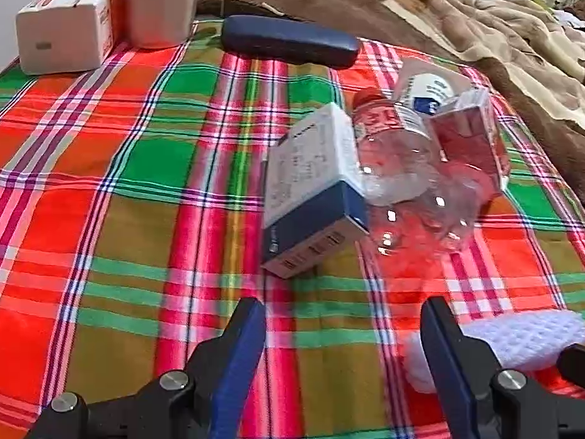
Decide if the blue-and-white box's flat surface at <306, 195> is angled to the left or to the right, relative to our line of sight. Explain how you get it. Normal (right, down, forward): (-0.68, -0.45, -0.57)
Result: Left
